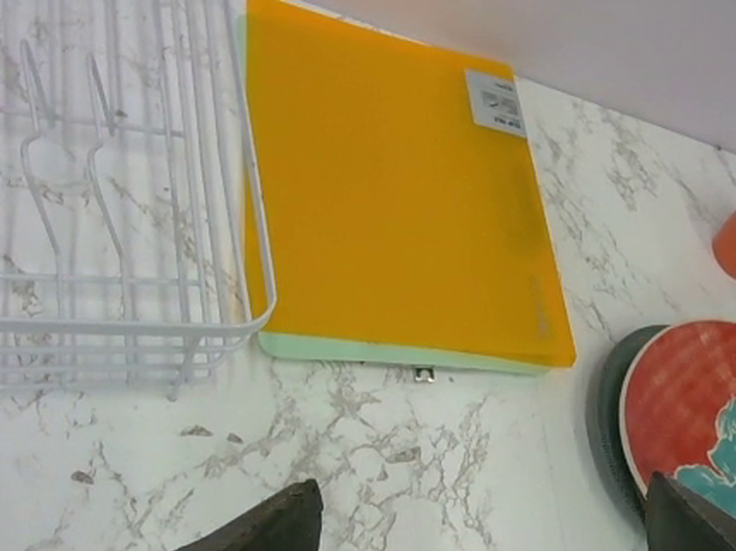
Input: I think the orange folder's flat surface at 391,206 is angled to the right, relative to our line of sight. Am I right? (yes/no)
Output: yes
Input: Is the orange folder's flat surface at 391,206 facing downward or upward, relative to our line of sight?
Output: upward
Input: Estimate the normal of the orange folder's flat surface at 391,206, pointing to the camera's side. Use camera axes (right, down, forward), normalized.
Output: [0.26, -0.57, -0.78]
